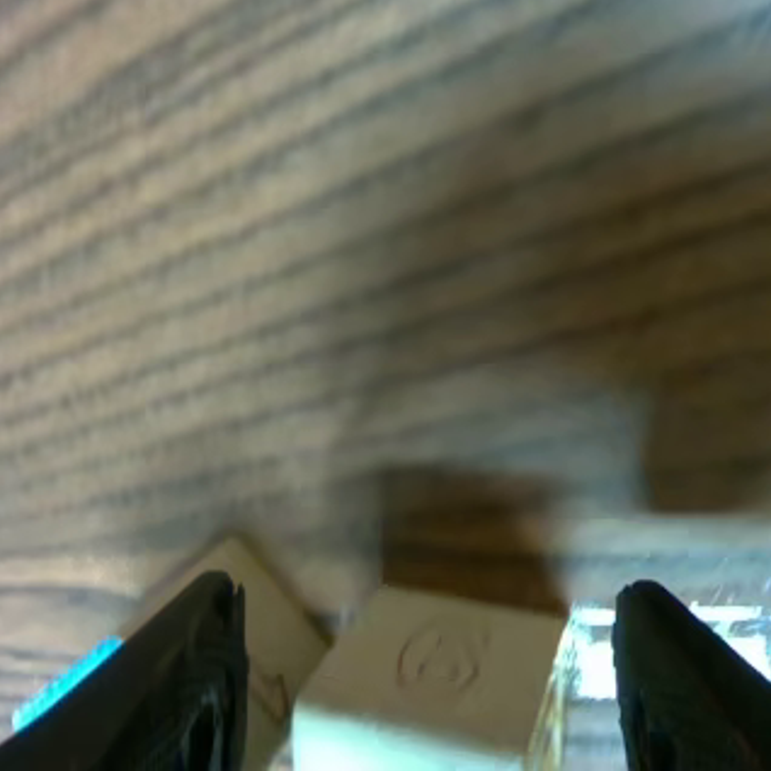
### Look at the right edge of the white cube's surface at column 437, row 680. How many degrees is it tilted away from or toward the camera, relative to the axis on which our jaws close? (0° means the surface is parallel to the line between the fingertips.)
1° away from the camera

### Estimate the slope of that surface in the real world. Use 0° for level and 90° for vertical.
85°

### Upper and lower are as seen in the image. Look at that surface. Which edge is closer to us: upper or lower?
the lower edge

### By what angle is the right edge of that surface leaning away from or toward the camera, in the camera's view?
2° away from the camera

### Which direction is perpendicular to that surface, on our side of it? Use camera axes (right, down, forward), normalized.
(0.00, -0.91, -0.41)

